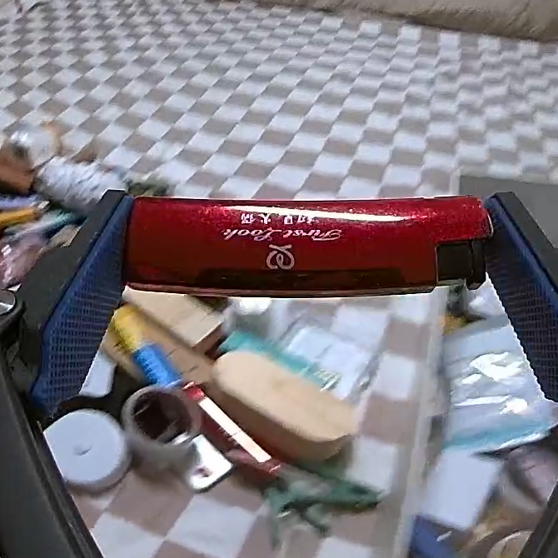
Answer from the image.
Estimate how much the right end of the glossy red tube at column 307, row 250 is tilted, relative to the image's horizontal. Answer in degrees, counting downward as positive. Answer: -1
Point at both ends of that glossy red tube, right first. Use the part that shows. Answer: column 493, row 237 and column 122, row 246
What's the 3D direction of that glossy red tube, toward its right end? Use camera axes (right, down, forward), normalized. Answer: [1.00, -0.02, -0.02]
